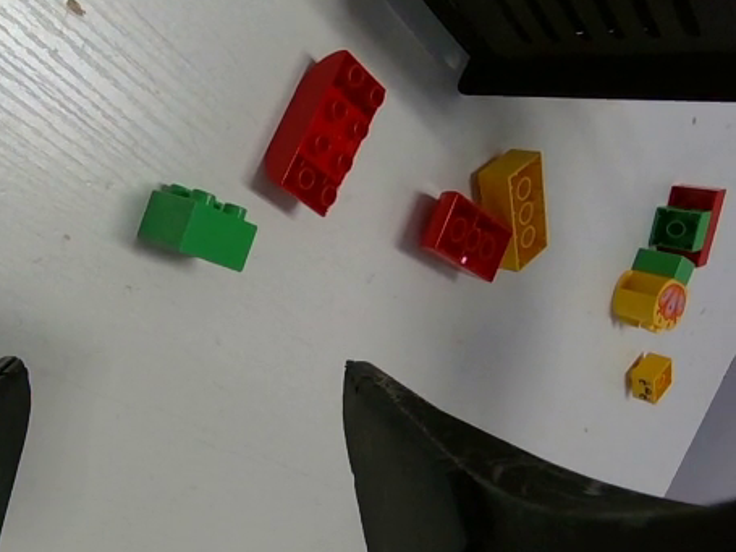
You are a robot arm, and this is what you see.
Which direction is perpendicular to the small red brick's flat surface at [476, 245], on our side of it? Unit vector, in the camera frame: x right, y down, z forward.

(0.74, 0.17, -0.65)

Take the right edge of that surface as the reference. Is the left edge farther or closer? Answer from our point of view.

Closer.

